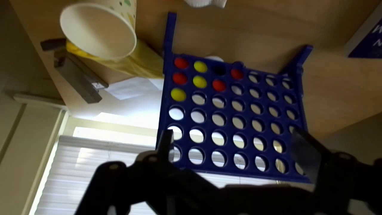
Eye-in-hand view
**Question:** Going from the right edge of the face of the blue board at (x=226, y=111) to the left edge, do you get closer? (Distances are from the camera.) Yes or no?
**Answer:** Yes

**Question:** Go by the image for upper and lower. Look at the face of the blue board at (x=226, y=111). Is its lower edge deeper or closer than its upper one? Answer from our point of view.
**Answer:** Closer

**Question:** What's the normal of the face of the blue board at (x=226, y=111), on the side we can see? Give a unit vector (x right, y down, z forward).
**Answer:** [0.24, -0.42, -0.88]

